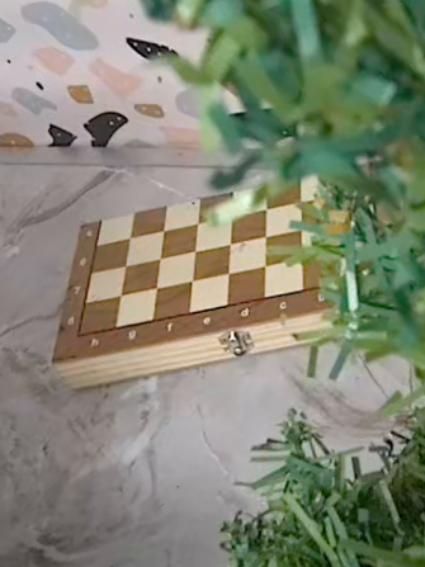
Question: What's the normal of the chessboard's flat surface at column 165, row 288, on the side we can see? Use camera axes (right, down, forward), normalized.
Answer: x=-0.33, y=-0.63, z=-0.70

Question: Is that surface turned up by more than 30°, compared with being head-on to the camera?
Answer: Yes.

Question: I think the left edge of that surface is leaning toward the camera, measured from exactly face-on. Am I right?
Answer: No.

